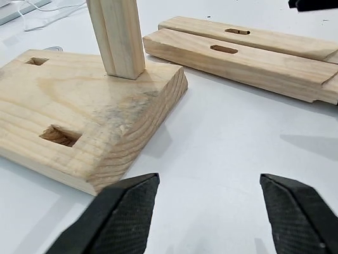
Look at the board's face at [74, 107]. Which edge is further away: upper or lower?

The upper edge

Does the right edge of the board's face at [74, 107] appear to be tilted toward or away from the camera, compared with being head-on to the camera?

Toward the camera

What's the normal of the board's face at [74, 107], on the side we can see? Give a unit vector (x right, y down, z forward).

x=-0.26, y=-0.70, z=-0.66

